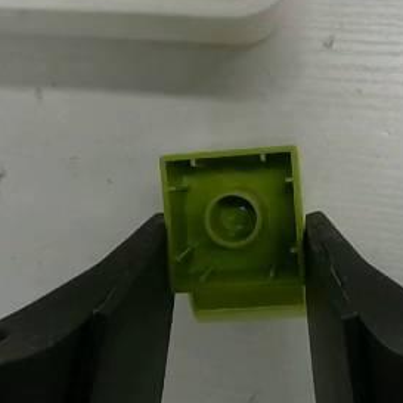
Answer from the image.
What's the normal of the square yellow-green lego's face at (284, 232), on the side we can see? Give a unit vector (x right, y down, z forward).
(-0.26, 0.07, -0.96)
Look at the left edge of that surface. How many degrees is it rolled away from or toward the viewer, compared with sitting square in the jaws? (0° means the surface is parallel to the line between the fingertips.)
away by 9 degrees
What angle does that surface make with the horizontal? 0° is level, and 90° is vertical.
3 degrees
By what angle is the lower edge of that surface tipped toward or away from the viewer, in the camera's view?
away by 7 degrees
